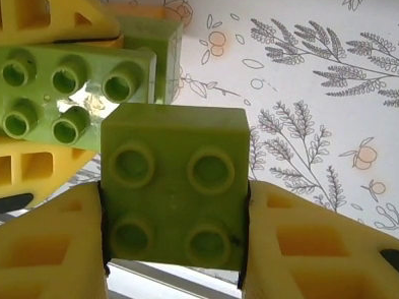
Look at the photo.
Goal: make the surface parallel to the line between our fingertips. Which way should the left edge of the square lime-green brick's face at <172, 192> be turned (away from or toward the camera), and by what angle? Turn it 5 degrees toward the camera.
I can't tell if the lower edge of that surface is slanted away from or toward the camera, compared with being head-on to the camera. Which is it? Away from the camera.
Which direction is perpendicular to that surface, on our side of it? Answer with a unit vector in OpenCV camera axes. x=-0.02, y=0.24, z=-0.97
